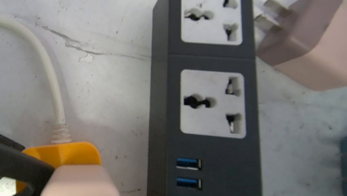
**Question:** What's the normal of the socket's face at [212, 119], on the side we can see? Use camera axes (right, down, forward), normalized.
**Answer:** [0.39, -0.19, -0.90]

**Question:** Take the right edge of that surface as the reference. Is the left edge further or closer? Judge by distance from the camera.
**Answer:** closer

